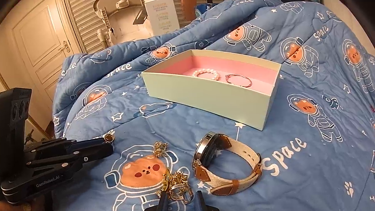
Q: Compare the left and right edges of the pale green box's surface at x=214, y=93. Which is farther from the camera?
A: Left.
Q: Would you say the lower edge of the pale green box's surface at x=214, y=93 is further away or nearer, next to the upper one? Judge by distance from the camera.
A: Further away.
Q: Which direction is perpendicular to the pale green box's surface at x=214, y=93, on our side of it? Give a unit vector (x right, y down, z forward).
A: [-0.58, 0.49, -0.65]
